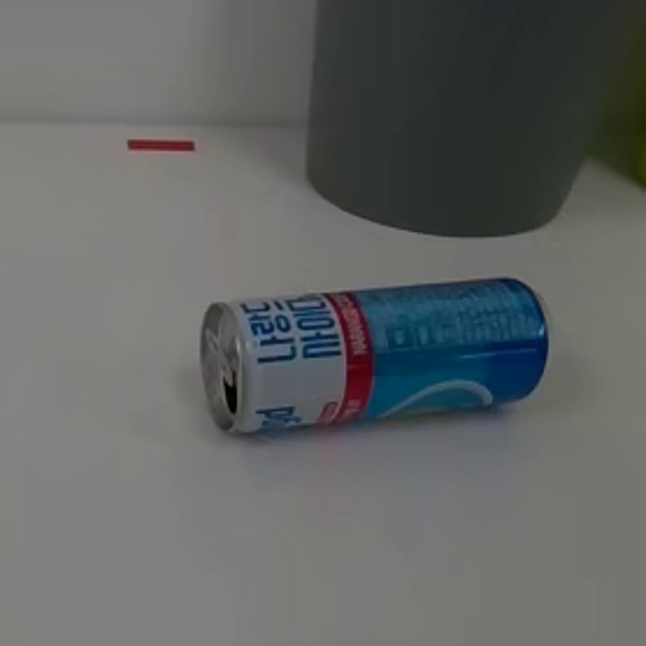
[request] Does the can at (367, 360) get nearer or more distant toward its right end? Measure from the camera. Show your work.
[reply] Ends: right (550, 339); left (201, 379)
Axis, left to right (right, down, forward): (0.91, -0.09, 0.42)
Result: more distant
